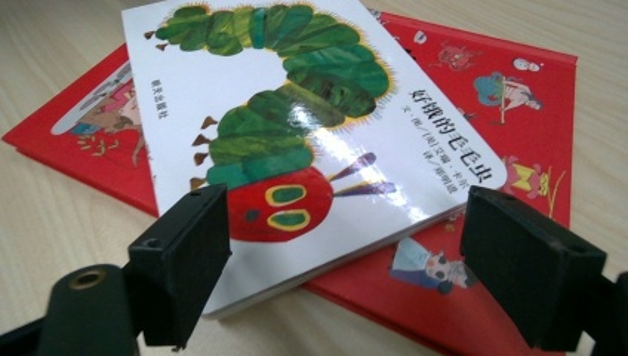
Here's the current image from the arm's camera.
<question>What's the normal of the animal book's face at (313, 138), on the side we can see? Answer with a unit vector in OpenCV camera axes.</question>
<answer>x=-0.01, y=-0.51, z=-0.86</answer>
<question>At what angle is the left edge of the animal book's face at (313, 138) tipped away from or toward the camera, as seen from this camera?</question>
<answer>1 degree away</answer>
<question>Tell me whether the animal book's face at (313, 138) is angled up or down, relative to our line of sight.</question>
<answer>Up</answer>
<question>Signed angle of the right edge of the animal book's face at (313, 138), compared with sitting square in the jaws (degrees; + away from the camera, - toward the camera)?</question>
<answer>-1</answer>
